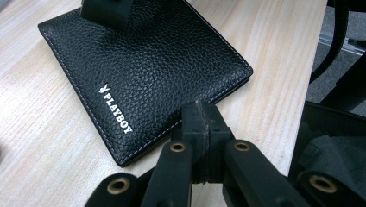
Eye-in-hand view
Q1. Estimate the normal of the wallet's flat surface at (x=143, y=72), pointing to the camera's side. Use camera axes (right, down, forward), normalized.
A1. x=0.03, y=-0.38, z=-0.92

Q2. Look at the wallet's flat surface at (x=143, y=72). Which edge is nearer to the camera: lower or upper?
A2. Lower.

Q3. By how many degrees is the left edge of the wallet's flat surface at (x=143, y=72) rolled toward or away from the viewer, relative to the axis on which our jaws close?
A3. 2 degrees toward.

